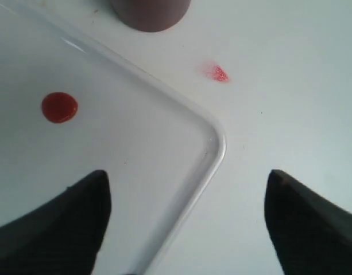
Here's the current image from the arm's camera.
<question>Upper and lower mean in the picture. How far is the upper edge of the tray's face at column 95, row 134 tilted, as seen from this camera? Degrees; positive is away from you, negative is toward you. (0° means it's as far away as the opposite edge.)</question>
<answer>-2</answer>
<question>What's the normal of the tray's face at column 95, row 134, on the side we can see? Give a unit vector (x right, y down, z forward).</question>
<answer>(0.00, 0.04, -1.00)</answer>
